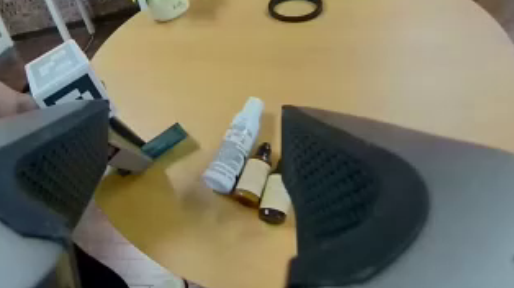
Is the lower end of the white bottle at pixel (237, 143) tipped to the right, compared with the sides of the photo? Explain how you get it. Ends: lower (214, 190); upper (257, 98)
Result: Nope
